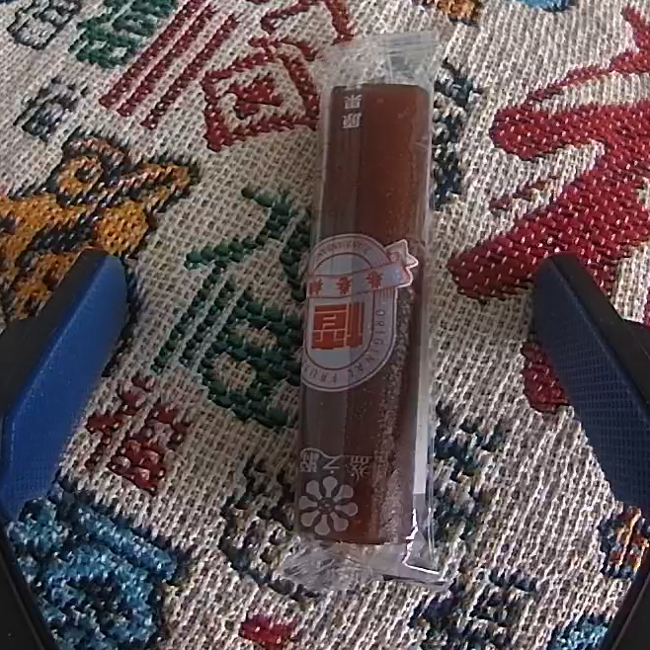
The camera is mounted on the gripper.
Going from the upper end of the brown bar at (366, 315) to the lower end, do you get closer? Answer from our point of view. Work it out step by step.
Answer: Ends: lower (351, 543); upper (375, 83)
Axis, upper to lower (right, down, forward): (-0.07, 0.95, -0.31)
Result: Yes.
